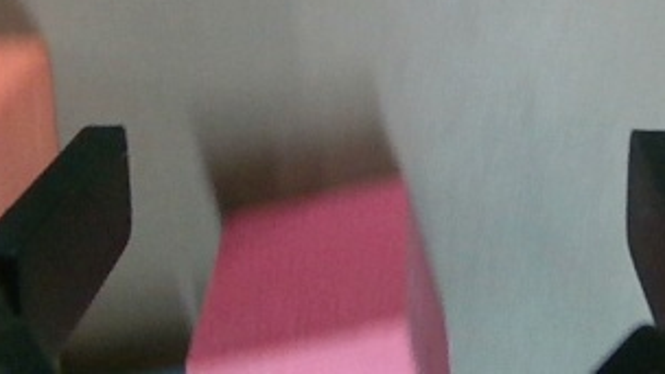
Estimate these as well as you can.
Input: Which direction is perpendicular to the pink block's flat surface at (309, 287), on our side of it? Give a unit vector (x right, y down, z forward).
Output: x=-0.23, y=-0.82, z=-0.53
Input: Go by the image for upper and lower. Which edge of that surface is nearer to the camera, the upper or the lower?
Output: Lower
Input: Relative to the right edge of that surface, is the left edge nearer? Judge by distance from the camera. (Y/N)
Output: N
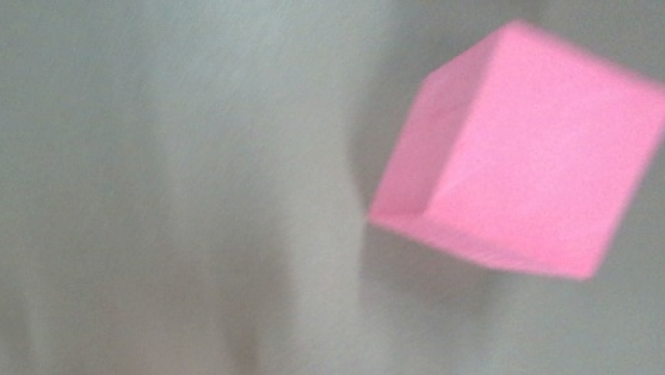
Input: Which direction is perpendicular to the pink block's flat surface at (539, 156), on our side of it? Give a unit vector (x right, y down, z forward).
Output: x=0.24, y=-0.08, z=-0.97
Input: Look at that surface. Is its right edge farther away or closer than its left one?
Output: Farther away
